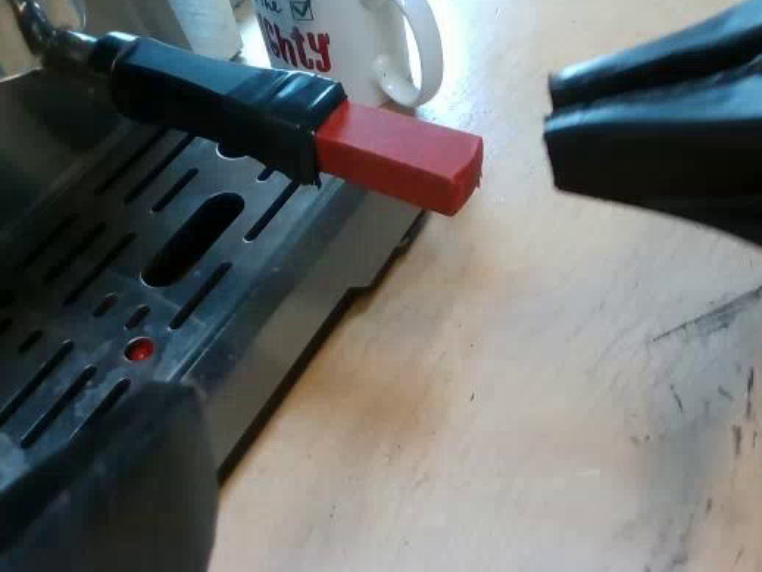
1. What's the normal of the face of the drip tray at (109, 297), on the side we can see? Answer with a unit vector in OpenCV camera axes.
(-0.13, -0.65, -0.75)
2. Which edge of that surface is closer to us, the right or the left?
the right edge
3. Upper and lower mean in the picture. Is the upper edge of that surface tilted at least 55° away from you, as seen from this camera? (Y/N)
N
